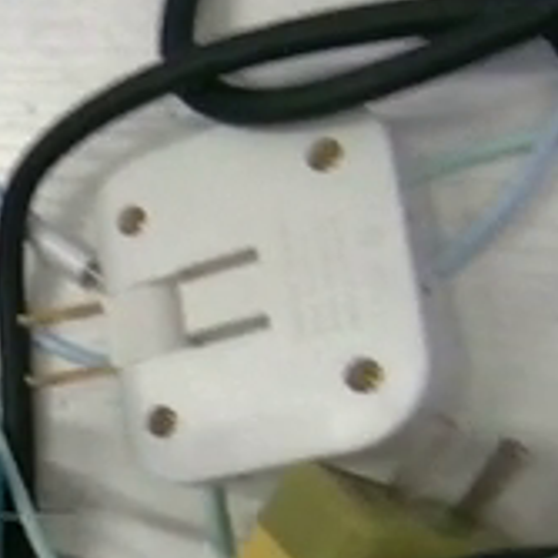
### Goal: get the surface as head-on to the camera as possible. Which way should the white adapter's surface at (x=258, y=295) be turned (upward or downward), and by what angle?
Turn it 12 degrees down

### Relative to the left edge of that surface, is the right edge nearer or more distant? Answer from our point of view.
Nearer

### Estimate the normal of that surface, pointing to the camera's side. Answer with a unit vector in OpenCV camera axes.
x=-0.37, y=-0.19, z=-0.91

